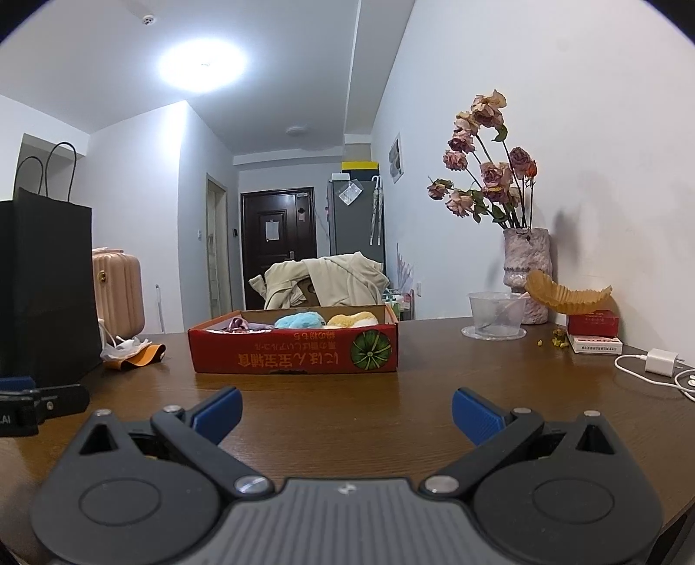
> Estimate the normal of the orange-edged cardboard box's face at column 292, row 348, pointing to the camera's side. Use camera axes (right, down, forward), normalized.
(-0.07, 0.10, -0.99)
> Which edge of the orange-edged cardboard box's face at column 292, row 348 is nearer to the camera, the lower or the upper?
the upper edge
